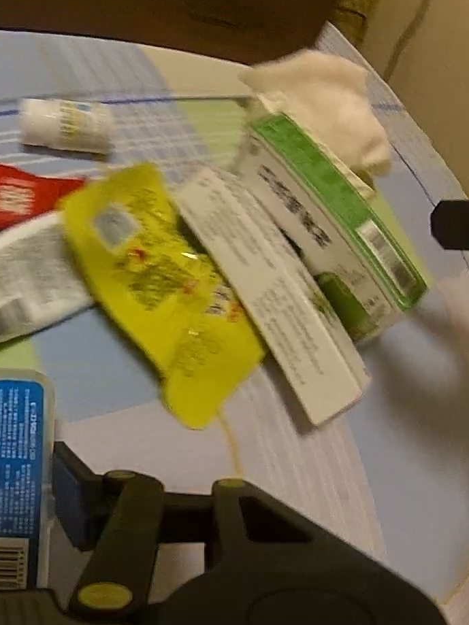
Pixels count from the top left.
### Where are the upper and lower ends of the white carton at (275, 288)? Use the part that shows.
(195, 173) and (342, 410)

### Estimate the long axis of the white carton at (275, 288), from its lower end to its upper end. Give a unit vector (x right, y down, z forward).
(-0.52, -0.84, 0.17)

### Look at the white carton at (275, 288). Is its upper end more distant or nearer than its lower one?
more distant

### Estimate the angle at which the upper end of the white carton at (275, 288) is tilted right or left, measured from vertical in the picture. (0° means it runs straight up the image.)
left by 32°

